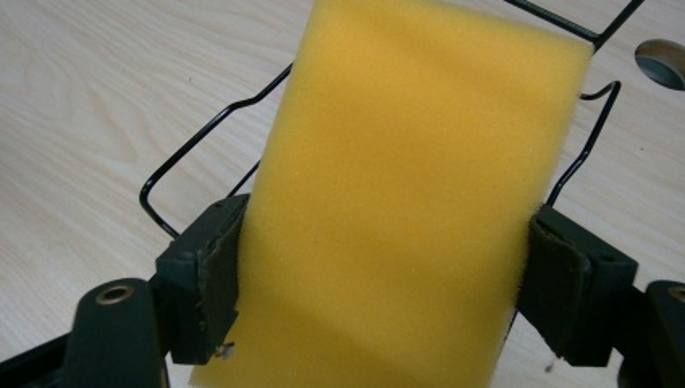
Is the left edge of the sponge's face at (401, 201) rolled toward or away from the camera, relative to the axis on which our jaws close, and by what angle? 3° away
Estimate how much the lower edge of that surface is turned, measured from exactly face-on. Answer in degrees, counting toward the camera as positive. -4
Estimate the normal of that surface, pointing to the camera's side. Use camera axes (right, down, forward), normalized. x=-0.05, y=0.05, z=-1.00
